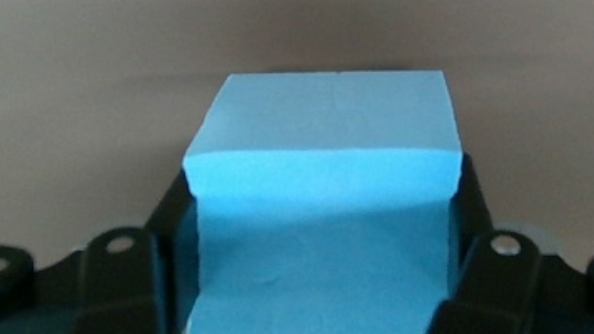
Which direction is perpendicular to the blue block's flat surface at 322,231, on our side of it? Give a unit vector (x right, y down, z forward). [-0.05, 0.37, -0.93]
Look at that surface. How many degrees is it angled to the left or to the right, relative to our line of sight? 1° to the left.
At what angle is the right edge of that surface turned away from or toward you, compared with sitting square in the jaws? 3° away from me.
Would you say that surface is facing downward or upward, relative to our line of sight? Downward.
